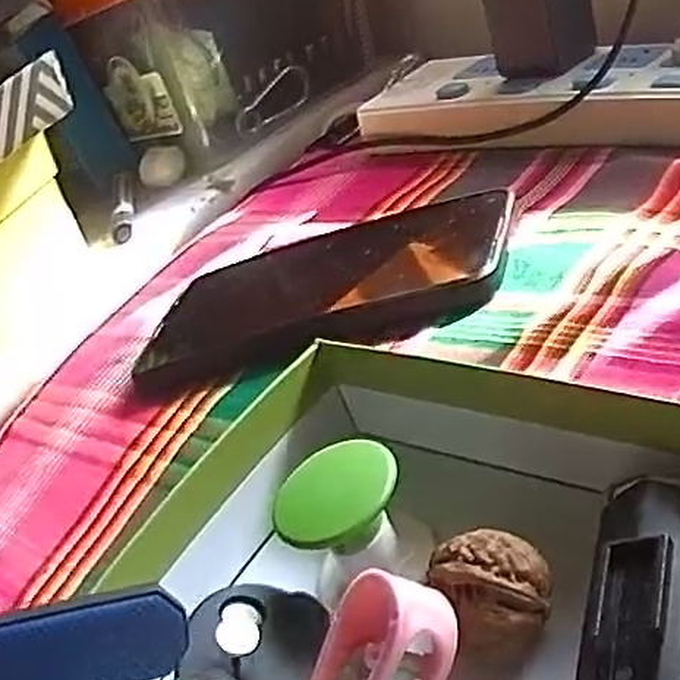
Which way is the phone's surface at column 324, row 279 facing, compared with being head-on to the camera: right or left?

Left.

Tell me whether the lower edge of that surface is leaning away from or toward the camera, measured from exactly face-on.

Toward the camera.

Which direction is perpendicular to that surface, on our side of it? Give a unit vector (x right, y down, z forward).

(-0.39, -0.80, -0.46)

